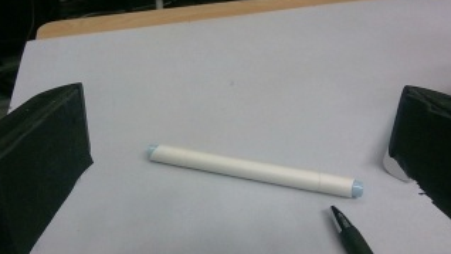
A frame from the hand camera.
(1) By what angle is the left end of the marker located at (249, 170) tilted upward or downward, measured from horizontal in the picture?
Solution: 10 deg up
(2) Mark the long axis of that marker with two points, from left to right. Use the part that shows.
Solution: (147, 152) and (362, 190)
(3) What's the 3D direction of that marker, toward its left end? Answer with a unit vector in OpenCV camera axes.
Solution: (-0.98, -0.15, 0.09)
